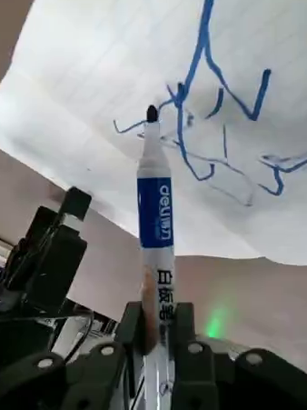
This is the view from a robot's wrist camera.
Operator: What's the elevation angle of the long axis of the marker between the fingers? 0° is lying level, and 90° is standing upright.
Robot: 52 deg
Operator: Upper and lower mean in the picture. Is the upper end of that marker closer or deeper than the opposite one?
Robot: closer
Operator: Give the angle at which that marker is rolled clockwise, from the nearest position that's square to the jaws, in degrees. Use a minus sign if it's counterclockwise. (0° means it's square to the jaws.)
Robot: -2
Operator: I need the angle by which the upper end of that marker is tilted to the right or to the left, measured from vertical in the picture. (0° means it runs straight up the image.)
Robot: to the left by 3 deg
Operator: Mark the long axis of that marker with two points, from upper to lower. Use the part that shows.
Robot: (151,105) and (165,409)
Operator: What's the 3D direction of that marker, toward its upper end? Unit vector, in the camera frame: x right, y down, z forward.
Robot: (-0.05, -1.00, -0.09)
